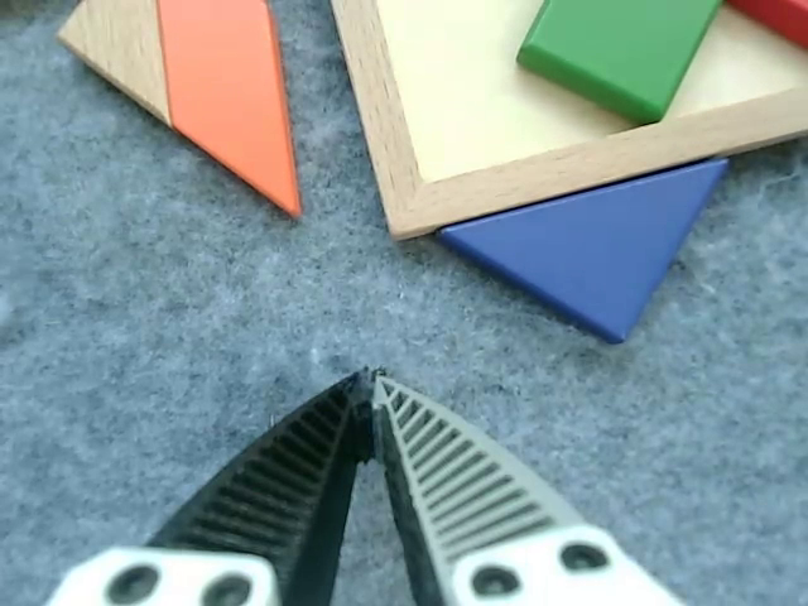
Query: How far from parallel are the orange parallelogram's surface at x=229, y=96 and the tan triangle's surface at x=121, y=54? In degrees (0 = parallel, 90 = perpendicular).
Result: 1°
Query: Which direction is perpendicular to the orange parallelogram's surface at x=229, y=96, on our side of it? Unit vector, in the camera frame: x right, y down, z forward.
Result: [-0.02, -0.03, -1.00]
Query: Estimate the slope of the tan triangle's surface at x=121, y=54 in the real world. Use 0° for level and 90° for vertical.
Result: 1°
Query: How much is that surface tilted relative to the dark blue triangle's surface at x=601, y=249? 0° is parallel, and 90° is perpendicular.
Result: 3°
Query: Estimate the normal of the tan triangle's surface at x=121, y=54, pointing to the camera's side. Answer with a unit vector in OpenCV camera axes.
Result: [-0.03, -0.03, -1.00]
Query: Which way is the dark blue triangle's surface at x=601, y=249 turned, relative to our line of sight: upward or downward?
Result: up
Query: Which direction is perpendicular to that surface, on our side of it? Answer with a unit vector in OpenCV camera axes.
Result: [-0.03, -0.08, -1.00]
